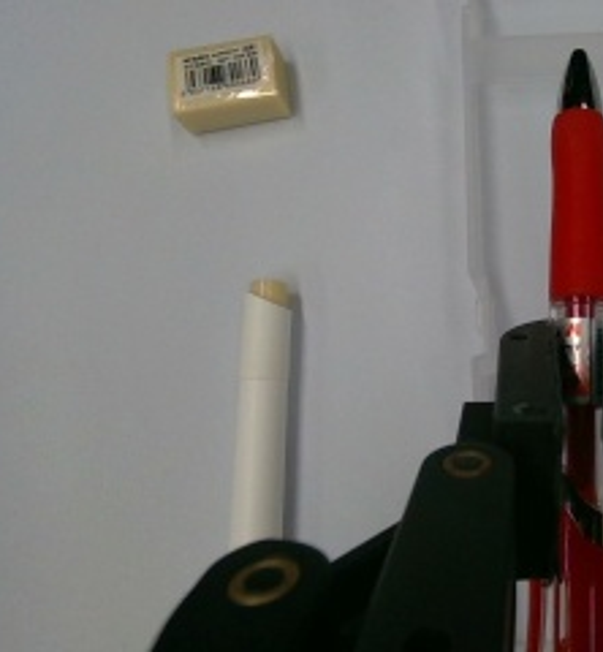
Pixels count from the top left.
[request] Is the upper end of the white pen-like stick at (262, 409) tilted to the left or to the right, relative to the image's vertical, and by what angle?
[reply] Right by 3°
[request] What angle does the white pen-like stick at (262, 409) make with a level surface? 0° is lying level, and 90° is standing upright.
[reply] 4°
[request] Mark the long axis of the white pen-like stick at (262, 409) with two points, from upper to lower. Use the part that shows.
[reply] (268, 280) and (256, 545)
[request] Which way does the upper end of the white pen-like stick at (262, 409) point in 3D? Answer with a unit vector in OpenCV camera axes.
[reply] (0.03, -0.98, 0.19)
